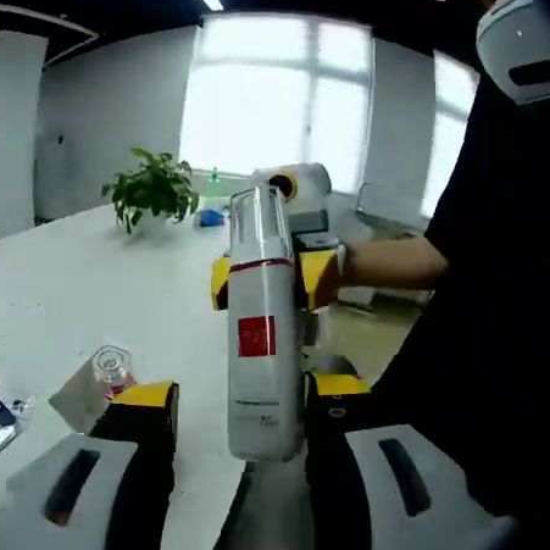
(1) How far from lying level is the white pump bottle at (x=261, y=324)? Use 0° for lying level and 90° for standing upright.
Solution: 47°
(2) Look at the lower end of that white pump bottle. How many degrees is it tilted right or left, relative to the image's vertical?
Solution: 1° right
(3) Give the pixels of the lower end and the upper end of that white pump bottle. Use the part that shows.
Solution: (x=260, y=461) and (x=255, y=185)
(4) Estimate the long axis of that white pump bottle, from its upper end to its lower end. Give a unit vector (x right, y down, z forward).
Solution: x=0.05, y=0.96, z=-0.26
